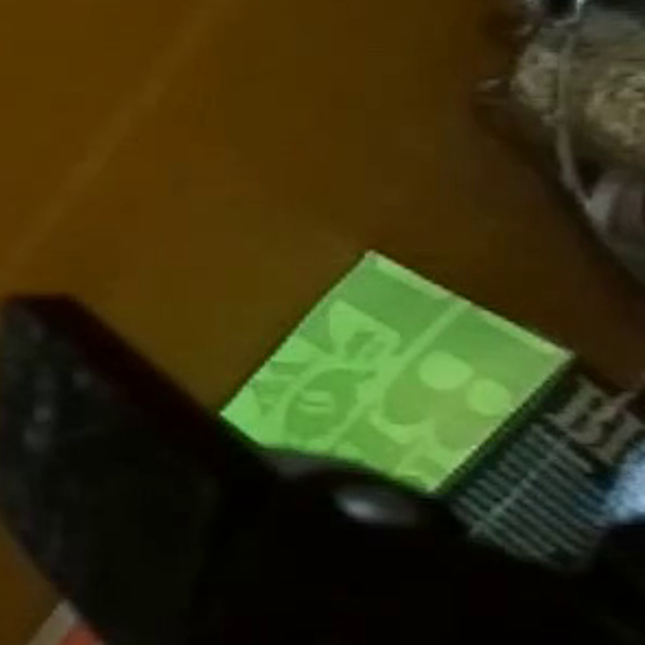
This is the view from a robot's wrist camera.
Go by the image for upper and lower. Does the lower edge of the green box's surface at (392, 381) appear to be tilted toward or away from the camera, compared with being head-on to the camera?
Toward the camera.
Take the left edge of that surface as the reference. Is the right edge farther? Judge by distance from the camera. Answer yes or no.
No.
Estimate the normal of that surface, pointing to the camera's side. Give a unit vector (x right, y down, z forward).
x=-0.56, y=-0.50, z=-0.66
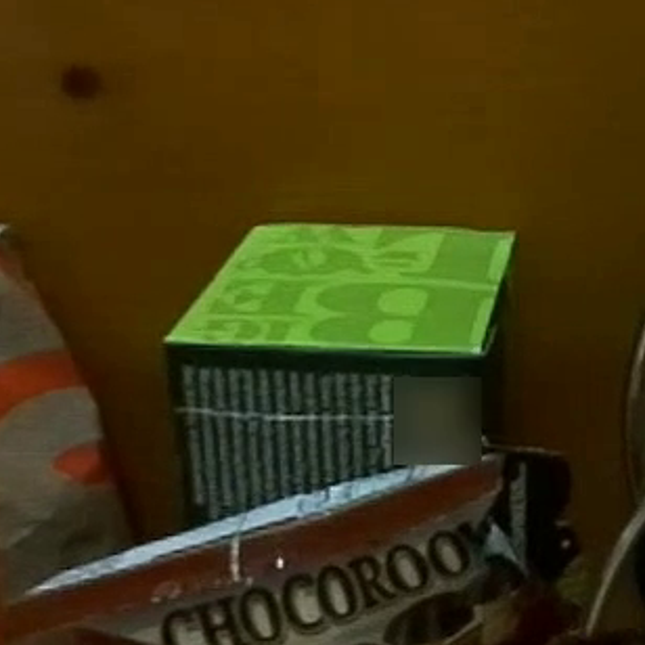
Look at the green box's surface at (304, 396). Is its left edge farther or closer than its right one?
Farther.
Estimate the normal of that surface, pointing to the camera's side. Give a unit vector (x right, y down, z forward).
x=-0.20, y=0.38, z=-0.90
